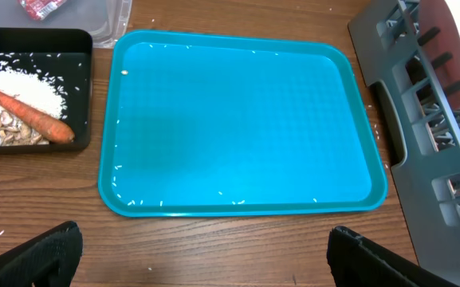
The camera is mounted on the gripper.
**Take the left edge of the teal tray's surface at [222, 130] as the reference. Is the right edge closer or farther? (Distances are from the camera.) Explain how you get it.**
Normal (right, down, forward): [0.23, -0.38, -0.90]
Result: farther

